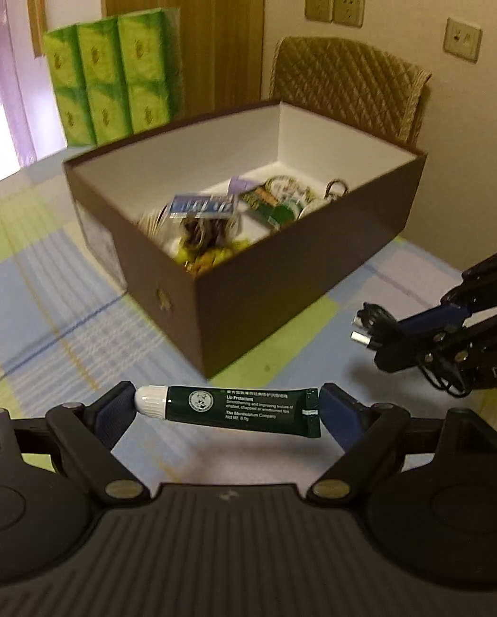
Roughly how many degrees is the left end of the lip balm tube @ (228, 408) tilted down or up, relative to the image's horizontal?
5° up
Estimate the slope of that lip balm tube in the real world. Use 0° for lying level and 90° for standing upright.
3°
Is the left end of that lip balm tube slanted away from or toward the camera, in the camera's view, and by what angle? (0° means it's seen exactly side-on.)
2° toward
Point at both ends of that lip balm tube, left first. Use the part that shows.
(134, 398) and (321, 413)
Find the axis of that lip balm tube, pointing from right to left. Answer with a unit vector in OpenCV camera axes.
(-0.99, -0.09, -0.06)
